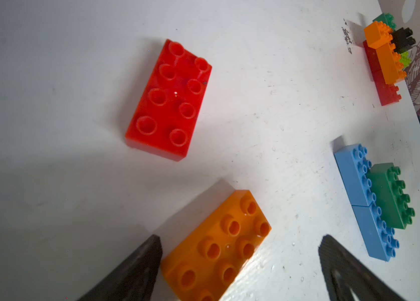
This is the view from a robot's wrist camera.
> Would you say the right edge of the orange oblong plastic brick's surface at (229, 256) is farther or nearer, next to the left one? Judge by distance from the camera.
farther
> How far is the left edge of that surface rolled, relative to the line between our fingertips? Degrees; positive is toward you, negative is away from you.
30
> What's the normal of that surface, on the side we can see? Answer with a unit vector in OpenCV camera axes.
x=0.34, y=-0.23, z=-0.91
